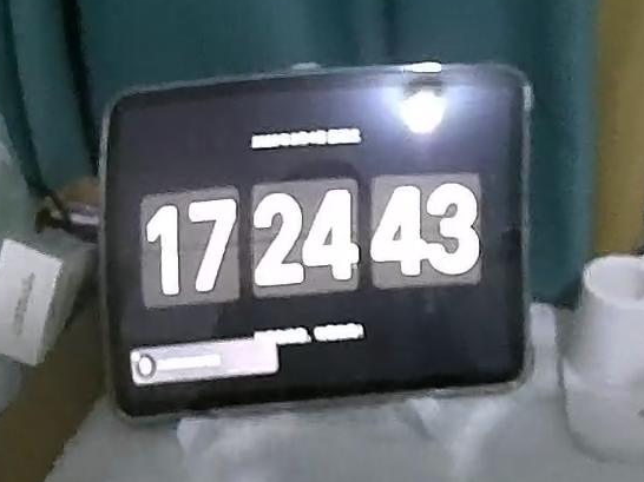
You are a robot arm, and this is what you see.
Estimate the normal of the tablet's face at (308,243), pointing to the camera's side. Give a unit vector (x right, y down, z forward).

x=-0.10, y=-0.02, z=-0.99

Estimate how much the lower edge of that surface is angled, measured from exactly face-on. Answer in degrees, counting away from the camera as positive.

-1

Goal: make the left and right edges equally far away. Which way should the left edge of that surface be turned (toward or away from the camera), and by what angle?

Turn it 7 degrees toward the camera

